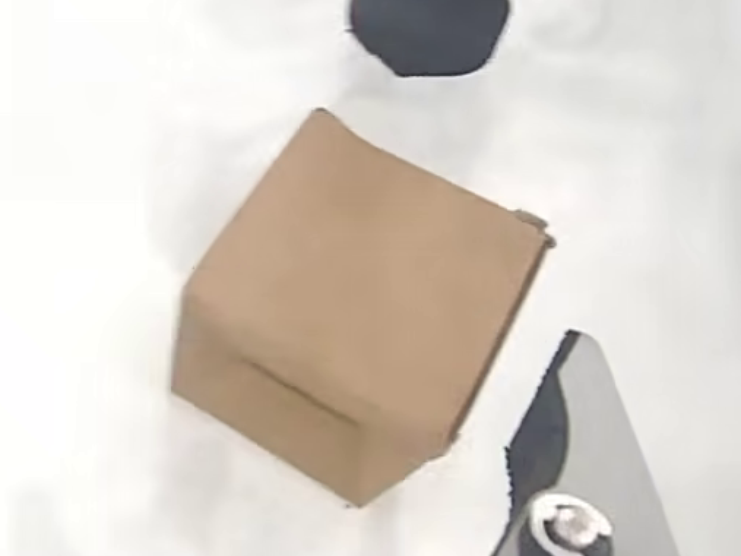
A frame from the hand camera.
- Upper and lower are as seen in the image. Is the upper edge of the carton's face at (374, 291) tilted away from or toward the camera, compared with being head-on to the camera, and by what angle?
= Away by 28 deg
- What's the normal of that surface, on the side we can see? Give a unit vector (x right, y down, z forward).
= [0.23, -0.47, -0.85]
